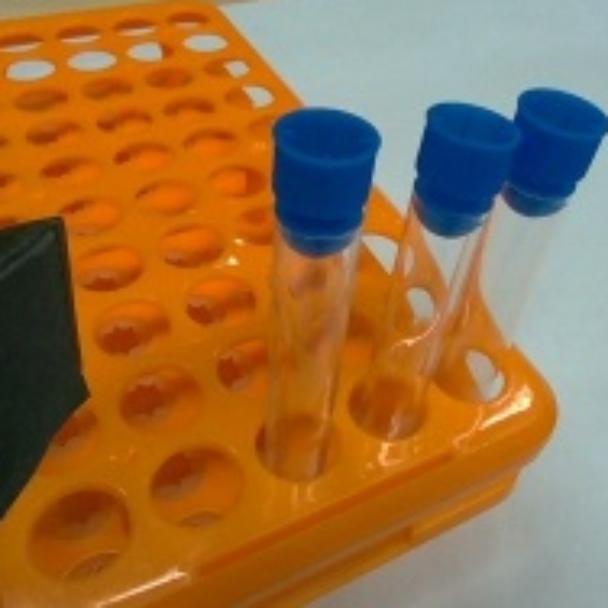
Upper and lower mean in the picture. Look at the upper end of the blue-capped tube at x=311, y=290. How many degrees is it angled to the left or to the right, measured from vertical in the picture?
6 degrees right
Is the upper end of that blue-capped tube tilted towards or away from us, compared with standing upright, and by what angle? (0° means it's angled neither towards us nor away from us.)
2 degrees away
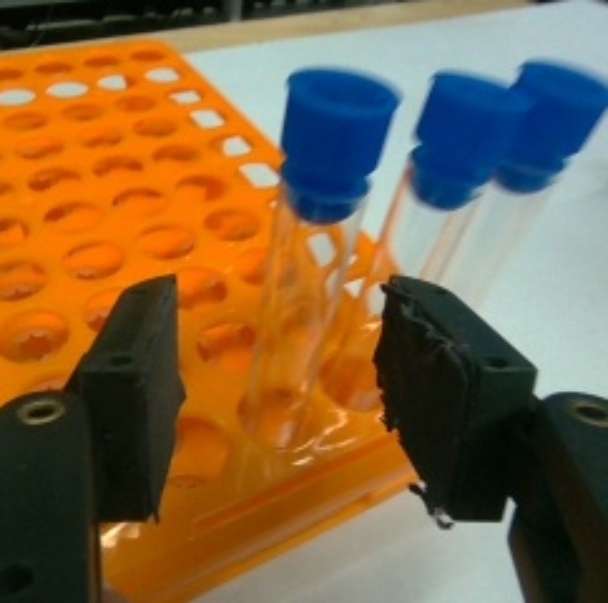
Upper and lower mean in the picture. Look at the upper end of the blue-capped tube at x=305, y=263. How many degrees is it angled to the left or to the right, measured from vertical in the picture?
12 degrees right
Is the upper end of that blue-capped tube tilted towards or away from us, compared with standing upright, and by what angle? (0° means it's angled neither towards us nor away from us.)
1 degree away
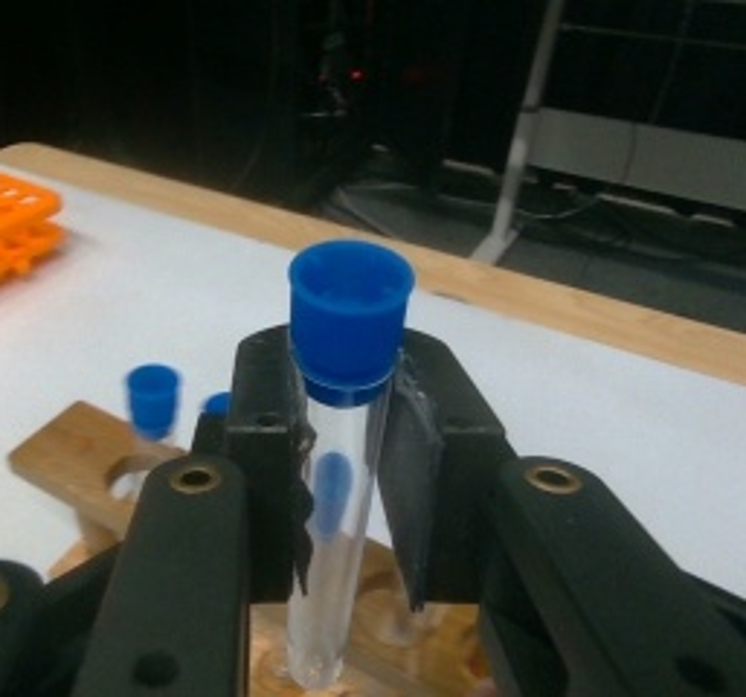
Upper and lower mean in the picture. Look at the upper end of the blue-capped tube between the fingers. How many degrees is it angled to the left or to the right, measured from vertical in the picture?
5 degrees right
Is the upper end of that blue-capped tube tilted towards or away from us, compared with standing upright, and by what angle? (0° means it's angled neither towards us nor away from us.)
3 degrees away
